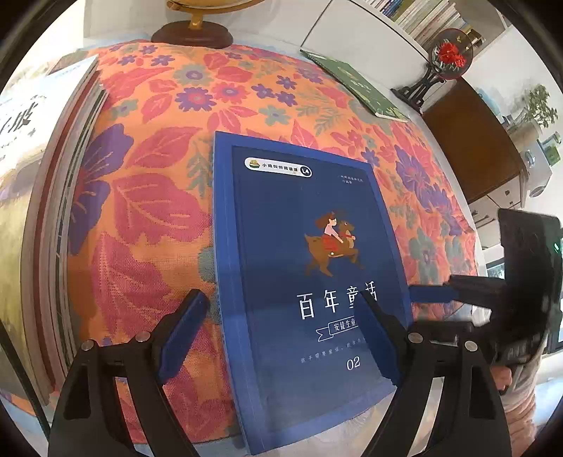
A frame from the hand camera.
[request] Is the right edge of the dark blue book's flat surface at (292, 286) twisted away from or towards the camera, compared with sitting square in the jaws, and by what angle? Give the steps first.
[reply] Normal (right, down, forward): (0.40, -0.38, -0.84)
Line between the fingertips: (1.00, 0.01, 0.02)
Result: 22 degrees away from the camera
